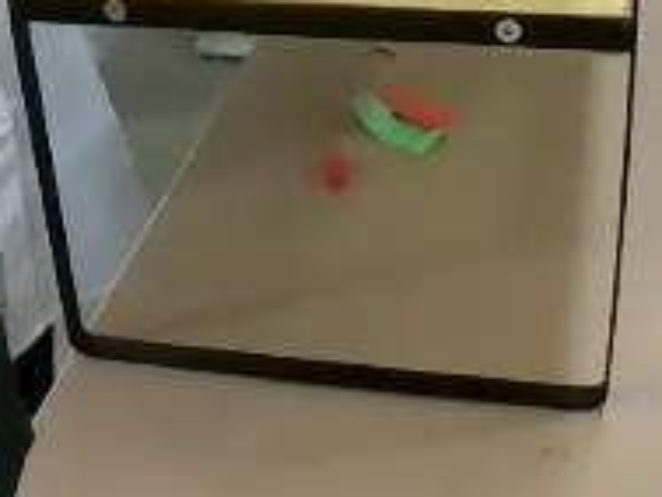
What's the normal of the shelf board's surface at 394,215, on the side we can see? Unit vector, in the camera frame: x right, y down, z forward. (-0.06, -0.79, -0.60)
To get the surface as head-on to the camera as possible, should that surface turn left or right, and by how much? turn it 4° right
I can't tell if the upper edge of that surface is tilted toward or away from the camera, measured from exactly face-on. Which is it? away from the camera
